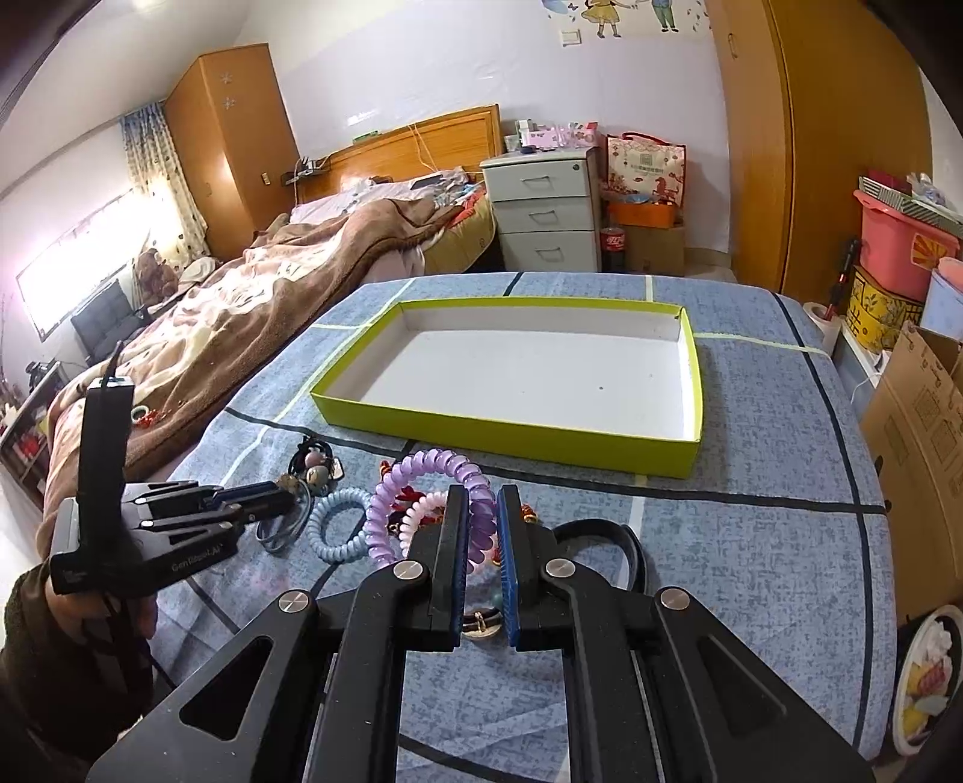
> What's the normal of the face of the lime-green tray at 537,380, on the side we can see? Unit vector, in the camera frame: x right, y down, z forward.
(-0.20, -0.75, -0.63)
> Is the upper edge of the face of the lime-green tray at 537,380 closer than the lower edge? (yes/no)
no
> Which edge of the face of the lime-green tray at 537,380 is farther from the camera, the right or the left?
left
